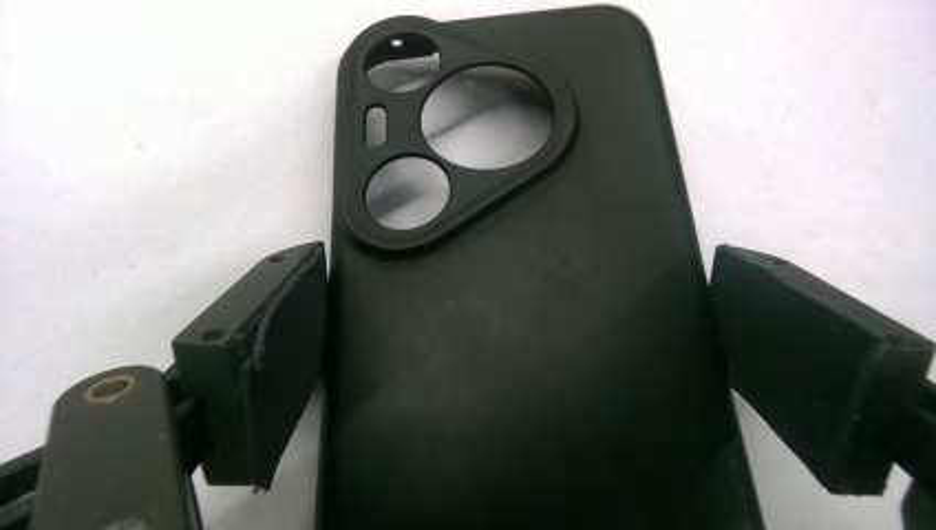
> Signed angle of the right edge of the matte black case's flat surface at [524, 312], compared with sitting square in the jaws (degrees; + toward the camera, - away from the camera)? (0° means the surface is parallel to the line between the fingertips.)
2
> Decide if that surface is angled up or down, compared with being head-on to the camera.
up
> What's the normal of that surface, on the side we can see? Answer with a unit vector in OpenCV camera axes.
(-0.03, -0.27, -0.96)
